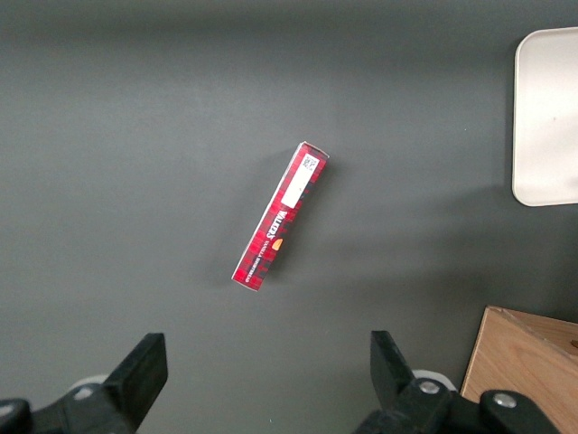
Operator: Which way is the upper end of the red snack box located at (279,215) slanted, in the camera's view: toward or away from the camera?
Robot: Toward the camera
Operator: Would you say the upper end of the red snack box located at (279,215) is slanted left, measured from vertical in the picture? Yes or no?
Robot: No
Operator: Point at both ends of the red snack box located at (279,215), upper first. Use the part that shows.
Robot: (315,146) and (243,284)
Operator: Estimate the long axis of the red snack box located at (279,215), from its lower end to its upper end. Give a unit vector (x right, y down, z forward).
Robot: (0.46, -0.87, -0.19)
